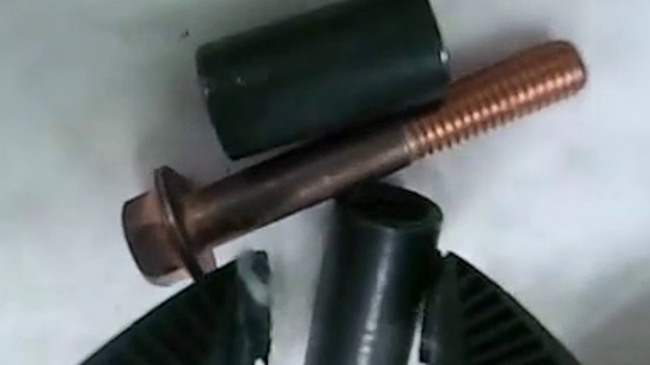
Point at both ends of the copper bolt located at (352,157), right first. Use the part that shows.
(583,60) and (130,251)
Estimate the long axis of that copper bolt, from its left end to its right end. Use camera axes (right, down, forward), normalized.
x=0.92, y=-0.39, z=-0.05
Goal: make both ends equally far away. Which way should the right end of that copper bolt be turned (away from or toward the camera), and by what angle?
0°
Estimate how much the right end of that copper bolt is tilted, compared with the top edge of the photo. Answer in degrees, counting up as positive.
23
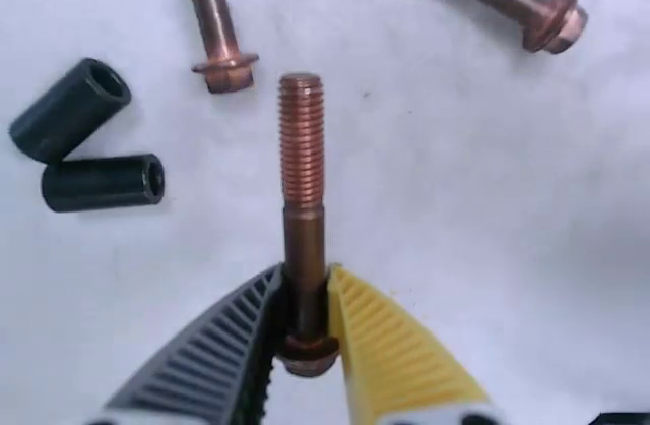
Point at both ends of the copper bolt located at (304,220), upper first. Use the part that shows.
(299,73) and (310,376)
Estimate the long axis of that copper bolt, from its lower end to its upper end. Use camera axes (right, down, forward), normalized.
x=-0.02, y=-0.95, z=-0.32
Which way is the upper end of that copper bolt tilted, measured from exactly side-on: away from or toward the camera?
Toward
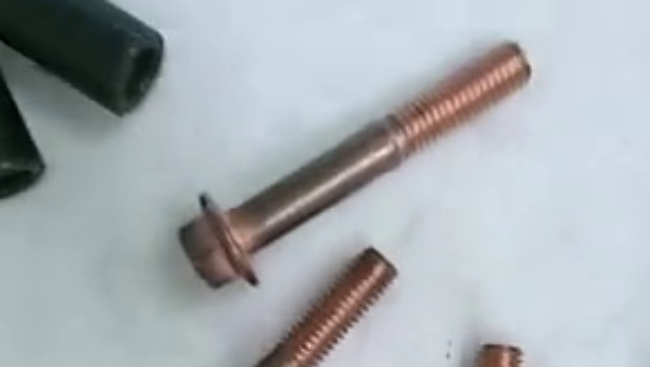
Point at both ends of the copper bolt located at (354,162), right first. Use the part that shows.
(524,55) and (192,263)
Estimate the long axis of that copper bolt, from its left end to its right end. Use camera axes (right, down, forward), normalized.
x=0.85, y=-0.52, z=-0.05
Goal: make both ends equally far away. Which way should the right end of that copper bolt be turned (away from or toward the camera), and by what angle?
Turn it away from the camera by 1°
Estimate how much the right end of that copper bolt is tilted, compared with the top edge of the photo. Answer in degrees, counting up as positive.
32
